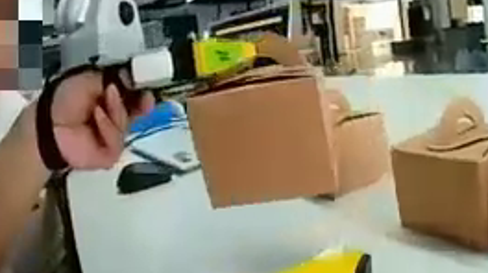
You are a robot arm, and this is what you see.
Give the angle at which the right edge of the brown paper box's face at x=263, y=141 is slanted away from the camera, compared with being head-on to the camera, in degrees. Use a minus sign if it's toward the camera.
-7
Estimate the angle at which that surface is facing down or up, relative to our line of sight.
14° down
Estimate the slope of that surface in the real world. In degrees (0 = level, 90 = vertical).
88°
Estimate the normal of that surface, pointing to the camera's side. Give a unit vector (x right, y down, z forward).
(-0.17, 0.22, -0.96)
